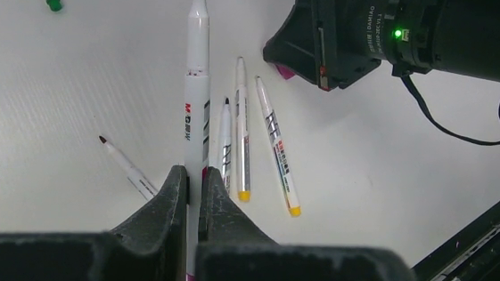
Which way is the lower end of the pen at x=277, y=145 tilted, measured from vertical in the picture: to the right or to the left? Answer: To the right
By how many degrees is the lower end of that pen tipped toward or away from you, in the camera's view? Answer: 3 deg toward me
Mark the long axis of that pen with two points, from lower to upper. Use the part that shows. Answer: x=296, y=216 and x=258, y=76
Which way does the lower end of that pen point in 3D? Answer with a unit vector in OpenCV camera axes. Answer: (0.25, 0.97, -0.08)
